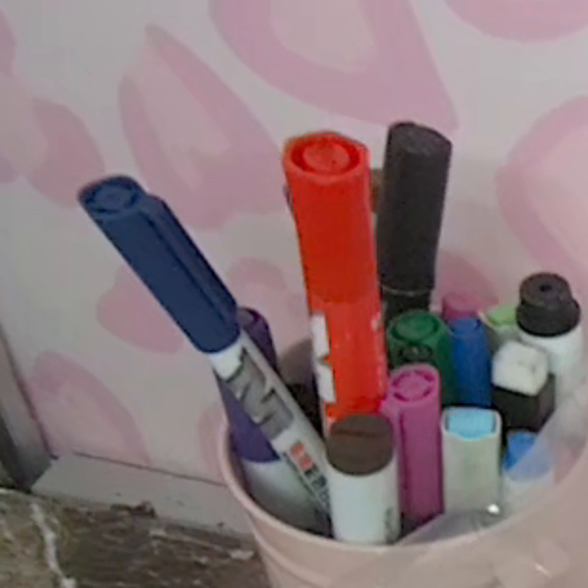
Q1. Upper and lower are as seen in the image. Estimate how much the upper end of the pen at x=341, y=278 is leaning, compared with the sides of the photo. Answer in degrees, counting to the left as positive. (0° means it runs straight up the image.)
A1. 7

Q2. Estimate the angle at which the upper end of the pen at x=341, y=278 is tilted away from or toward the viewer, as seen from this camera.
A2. Toward by 38 deg.

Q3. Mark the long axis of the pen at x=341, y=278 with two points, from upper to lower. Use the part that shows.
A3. x=323, y=132 and x=359, y=419

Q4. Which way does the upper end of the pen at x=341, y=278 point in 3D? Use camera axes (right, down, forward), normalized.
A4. [-0.09, -0.78, -0.62]

